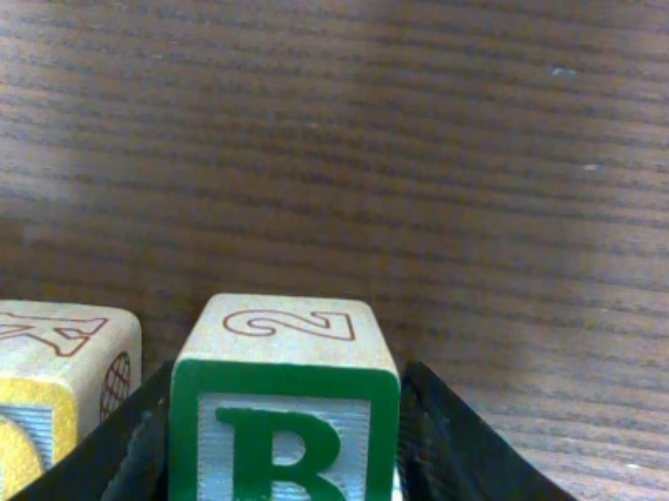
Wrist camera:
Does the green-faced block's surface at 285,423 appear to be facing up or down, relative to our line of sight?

down

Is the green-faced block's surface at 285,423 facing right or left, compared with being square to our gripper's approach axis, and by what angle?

1 deg left

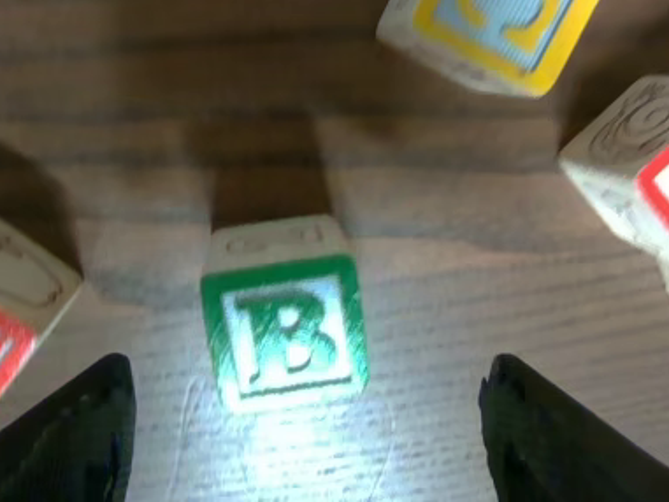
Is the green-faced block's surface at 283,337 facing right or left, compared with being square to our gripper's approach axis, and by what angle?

5 deg right

